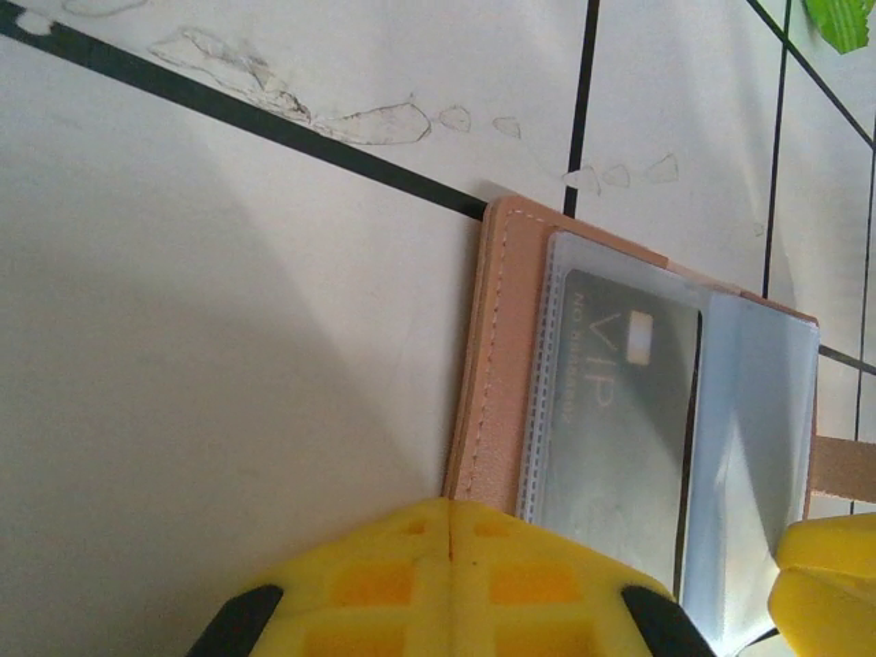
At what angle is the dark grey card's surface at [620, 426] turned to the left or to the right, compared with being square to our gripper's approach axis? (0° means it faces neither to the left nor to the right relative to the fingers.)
39 deg to the right
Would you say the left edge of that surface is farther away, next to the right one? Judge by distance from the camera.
No
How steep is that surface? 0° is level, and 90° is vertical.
1 deg
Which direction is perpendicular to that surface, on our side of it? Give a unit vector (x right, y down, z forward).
(0.59, 0.01, -0.81)
